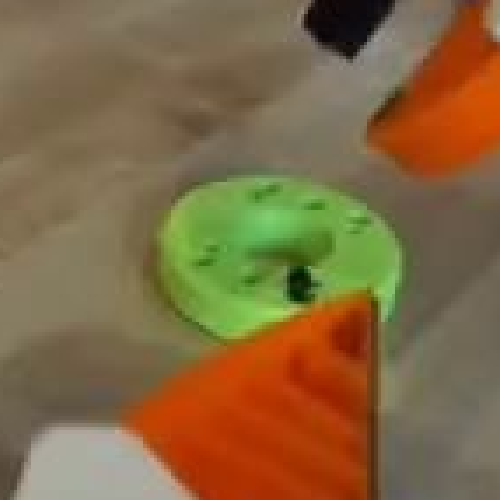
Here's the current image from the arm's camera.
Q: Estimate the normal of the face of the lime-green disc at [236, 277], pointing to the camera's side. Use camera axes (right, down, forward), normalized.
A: x=0.10, y=-0.81, z=-0.58
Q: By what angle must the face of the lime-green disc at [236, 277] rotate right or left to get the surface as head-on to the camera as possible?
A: turn it left by 9 deg
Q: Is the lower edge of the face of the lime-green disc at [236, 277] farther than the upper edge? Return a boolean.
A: false
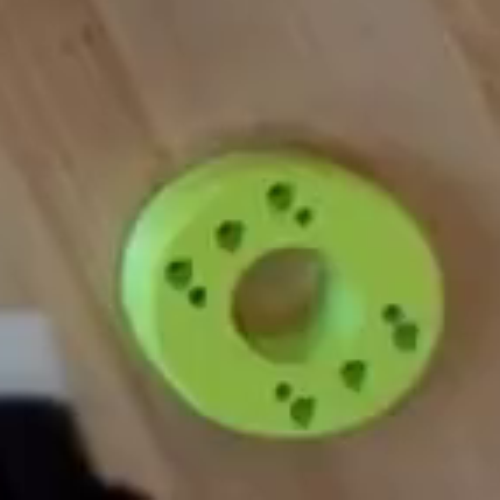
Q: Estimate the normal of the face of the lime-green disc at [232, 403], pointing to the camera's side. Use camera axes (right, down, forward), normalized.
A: x=0.44, y=0.30, z=-0.85
